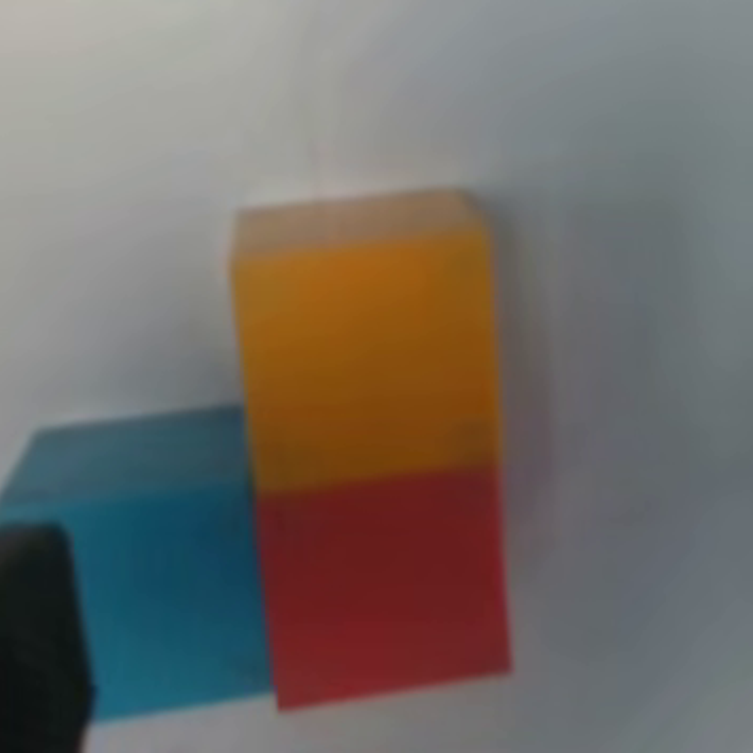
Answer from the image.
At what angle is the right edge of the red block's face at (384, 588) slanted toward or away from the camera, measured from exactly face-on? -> 6 degrees away
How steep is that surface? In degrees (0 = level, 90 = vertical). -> 3 degrees
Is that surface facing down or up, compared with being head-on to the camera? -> down
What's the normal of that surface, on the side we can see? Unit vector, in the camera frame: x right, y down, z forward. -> [0.09, 0.28, -0.96]
